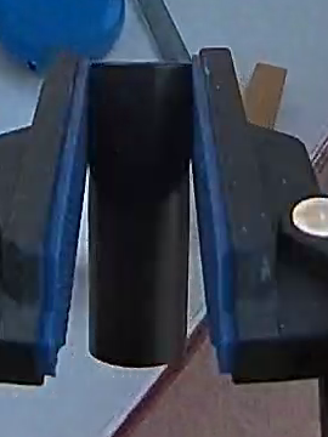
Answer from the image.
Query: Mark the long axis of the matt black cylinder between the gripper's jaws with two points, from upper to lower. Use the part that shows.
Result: (134, 63) and (145, 366)
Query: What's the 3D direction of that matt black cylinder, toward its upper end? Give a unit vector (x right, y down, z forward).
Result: x=-0.03, y=-0.97, z=-0.26
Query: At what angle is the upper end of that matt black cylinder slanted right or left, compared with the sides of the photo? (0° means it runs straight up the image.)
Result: Left by 2 deg.
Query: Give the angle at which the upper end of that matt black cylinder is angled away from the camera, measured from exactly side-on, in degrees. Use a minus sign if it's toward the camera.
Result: -15
